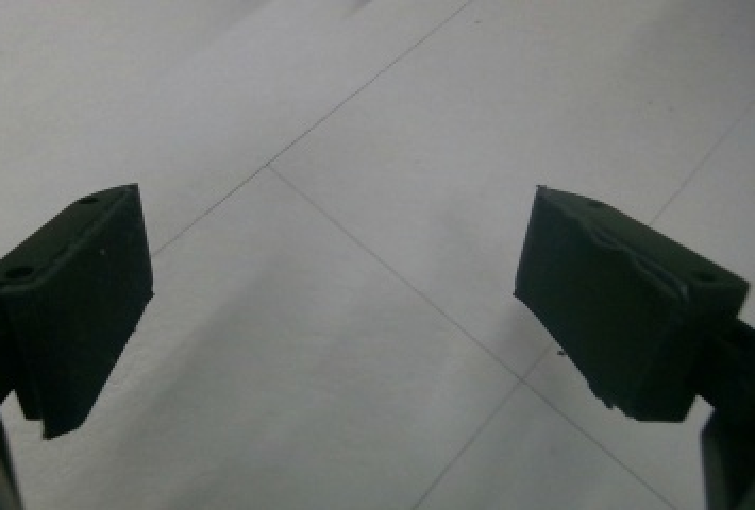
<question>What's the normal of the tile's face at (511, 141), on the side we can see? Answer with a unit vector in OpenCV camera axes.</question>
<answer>[0.05, -0.42, -0.91]</answer>
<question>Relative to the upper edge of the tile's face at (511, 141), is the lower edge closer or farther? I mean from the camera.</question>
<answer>Closer</answer>
